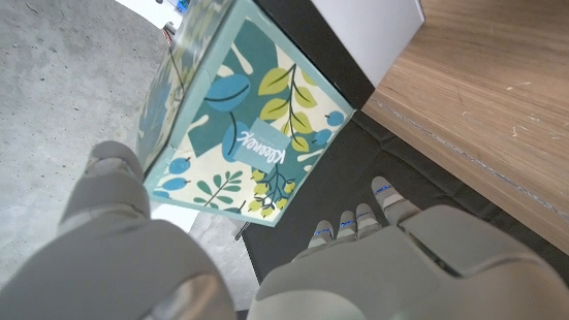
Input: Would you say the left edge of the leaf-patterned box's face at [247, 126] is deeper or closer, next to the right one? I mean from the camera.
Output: closer
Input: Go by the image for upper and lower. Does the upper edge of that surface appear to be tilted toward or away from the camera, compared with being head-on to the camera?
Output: toward
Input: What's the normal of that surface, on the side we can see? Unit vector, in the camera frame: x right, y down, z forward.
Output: x=0.39, y=0.52, z=-0.76
